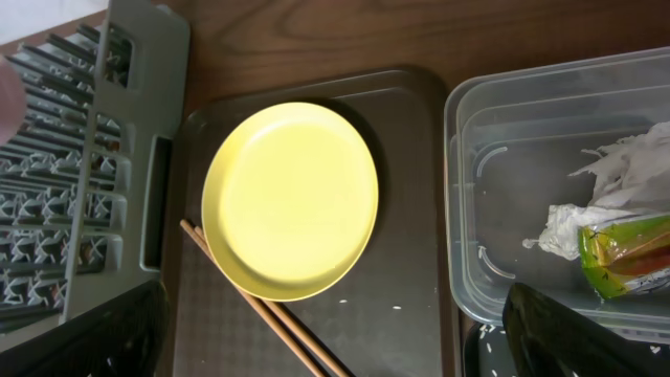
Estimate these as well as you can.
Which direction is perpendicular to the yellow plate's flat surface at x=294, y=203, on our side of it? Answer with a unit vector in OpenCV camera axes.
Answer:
(-0.36, -0.15, -0.92)
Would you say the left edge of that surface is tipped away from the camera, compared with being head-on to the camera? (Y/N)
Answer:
Y
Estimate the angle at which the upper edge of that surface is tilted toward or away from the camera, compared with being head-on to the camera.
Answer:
Away by 7 degrees
